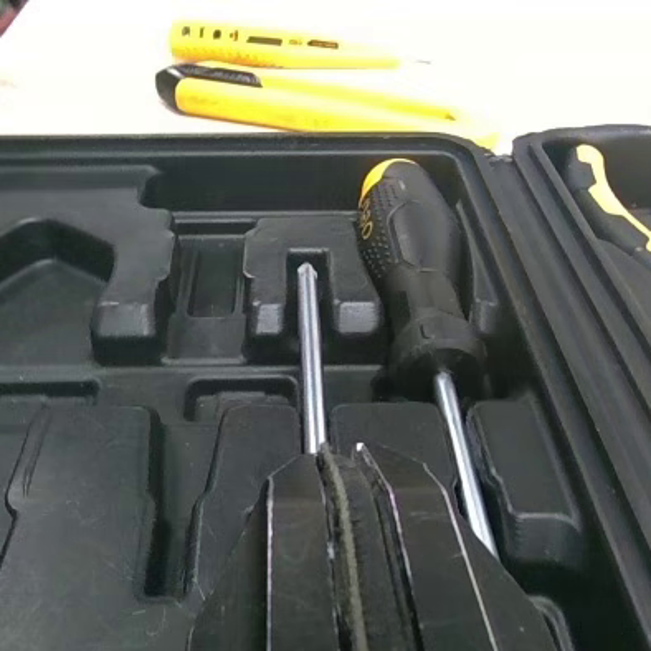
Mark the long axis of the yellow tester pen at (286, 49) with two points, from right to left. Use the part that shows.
(399, 60) and (170, 39)

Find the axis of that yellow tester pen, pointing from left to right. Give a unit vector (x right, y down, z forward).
[1.00, 0.10, 0.02]

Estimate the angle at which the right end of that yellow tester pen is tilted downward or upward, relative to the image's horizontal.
down by 5°

